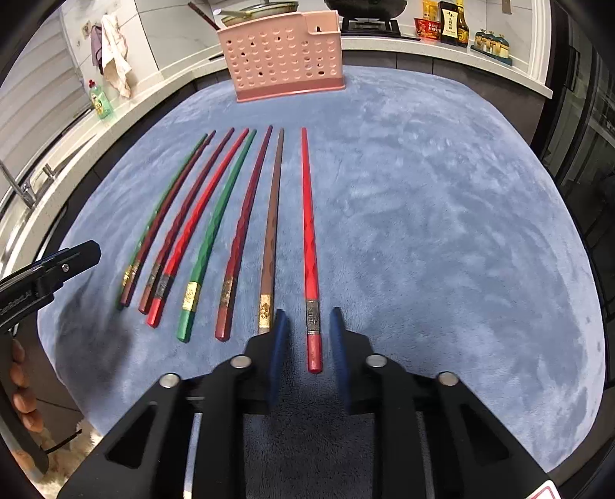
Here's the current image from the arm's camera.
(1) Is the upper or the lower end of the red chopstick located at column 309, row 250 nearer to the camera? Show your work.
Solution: Ends: upper column 303, row 127; lower column 315, row 373
Axis, lower to upper (right, down, forward): x=-0.03, y=-0.83, z=0.56
Result: The lower end
